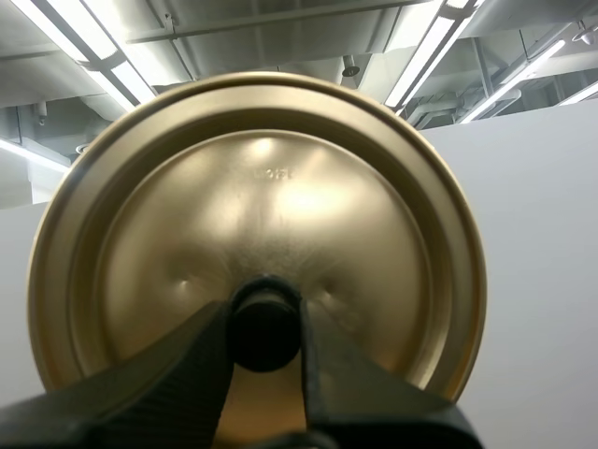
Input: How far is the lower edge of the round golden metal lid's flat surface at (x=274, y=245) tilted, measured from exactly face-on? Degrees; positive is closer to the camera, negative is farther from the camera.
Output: -5
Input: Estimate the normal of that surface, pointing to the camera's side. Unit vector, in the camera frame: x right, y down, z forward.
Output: (0.04, 0.03, -1.00)
